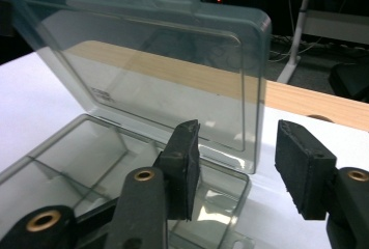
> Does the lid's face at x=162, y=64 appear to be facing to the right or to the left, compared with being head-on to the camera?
Left
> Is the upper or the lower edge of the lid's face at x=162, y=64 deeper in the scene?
Lower
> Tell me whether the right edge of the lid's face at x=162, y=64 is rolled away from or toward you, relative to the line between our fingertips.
Toward
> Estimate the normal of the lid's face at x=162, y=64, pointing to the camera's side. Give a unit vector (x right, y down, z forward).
x=-0.49, y=0.76, z=-0.42
